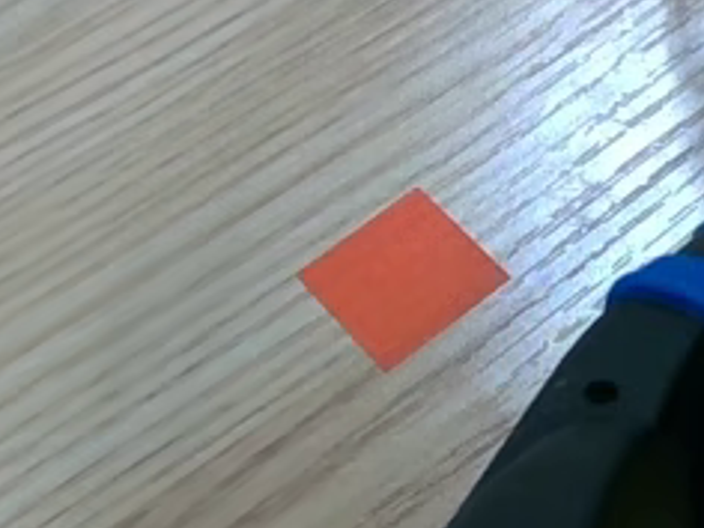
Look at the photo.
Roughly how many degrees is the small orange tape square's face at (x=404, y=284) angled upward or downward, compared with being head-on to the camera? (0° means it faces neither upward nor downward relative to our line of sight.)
27 deg upward

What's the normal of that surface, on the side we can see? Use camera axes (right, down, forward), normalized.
(-0.27, -0.46, -0.85)

